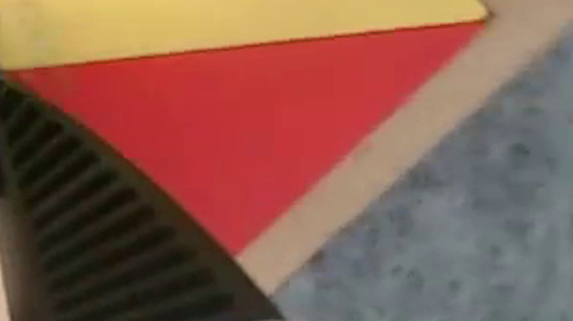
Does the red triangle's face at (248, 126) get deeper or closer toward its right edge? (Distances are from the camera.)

deeper

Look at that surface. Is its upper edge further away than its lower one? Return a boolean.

false

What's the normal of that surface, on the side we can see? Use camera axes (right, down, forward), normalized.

x=0.31, y=0.54, z=-0.78

